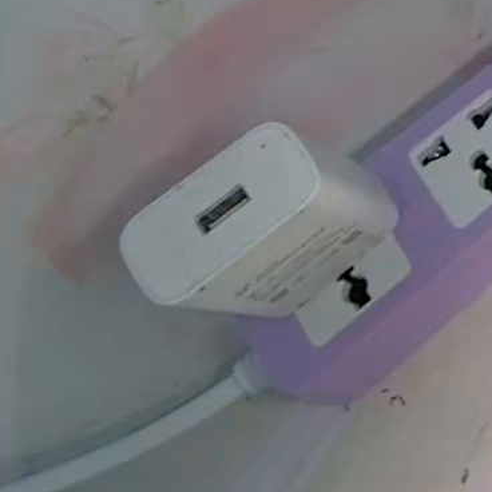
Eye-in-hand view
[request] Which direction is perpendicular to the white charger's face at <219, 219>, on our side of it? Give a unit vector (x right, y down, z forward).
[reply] (-0.43, -0.08, -0.90)
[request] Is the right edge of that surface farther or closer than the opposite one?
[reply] Closer
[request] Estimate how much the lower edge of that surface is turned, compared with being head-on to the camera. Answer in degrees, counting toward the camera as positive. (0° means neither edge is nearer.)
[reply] 7
